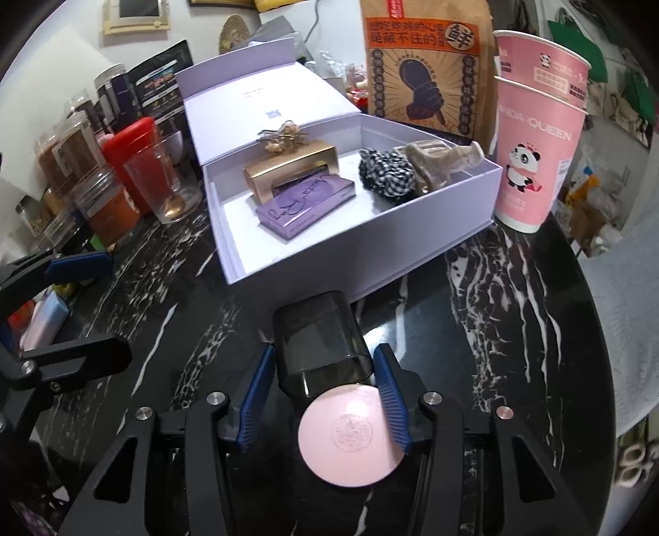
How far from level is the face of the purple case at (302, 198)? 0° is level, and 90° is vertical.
1°
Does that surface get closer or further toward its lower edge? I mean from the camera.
closer
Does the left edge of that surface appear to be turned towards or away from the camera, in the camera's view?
away
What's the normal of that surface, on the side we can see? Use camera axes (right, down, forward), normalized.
[-0.14, -0.66, -0.74]
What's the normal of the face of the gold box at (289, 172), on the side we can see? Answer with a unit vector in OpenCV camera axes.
[0.49, 0.54, -0.69]
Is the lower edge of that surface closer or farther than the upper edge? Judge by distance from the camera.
farther
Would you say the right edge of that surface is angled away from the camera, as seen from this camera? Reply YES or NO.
YES
